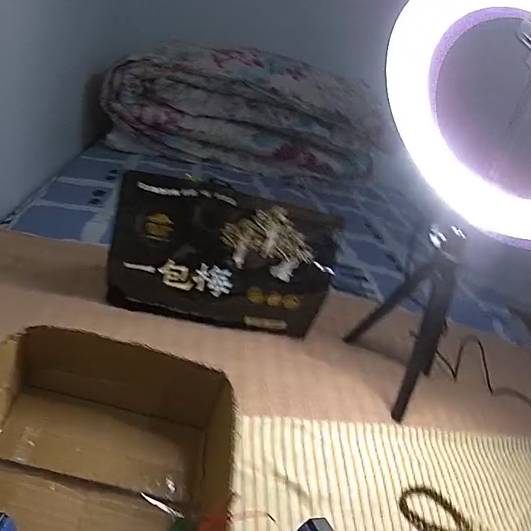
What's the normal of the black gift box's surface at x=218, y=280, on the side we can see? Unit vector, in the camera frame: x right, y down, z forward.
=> (0.16, 0.27, -0.95)
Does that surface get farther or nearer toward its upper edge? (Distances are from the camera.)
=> Nearer
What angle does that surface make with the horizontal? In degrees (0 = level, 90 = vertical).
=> 79°
